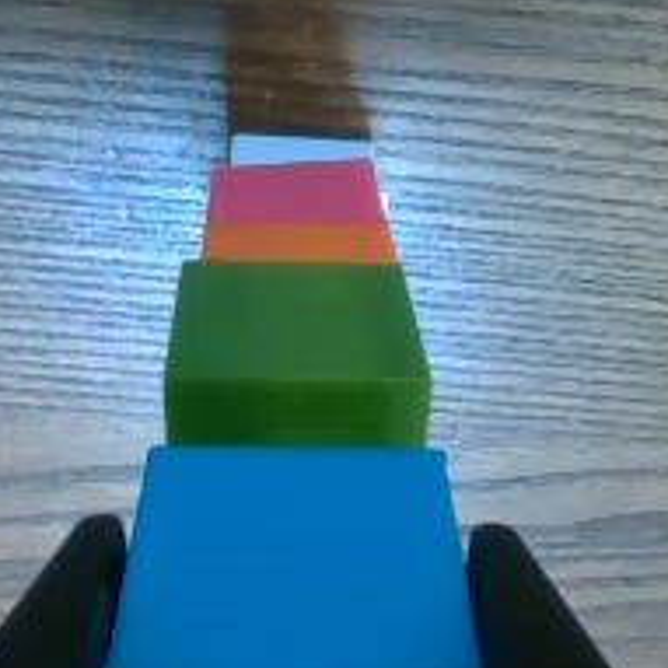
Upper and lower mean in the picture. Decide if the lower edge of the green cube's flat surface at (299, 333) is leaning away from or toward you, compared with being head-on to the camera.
toward

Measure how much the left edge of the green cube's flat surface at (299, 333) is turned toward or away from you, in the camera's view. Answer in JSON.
{"direction": "toward", "degrees": 2}

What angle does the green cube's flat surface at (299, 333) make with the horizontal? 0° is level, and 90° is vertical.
86°

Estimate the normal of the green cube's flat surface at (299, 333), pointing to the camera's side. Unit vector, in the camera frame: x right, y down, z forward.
x=0.03, y=-0.86, z=-0.51

